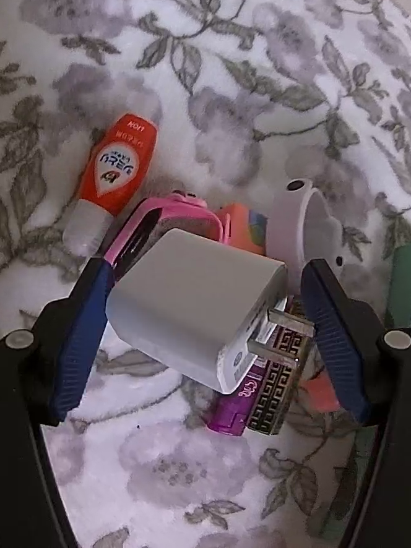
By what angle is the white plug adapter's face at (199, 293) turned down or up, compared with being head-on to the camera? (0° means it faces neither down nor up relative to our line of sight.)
Up by 30°
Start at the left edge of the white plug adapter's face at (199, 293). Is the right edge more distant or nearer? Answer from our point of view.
Nearer
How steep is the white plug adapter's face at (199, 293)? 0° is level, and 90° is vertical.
39°
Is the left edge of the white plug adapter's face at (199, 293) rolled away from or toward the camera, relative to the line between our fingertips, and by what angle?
Away by 7°
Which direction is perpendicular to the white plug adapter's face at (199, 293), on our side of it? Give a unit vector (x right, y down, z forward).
x=-0.11, y=-0.54, z=-0.84
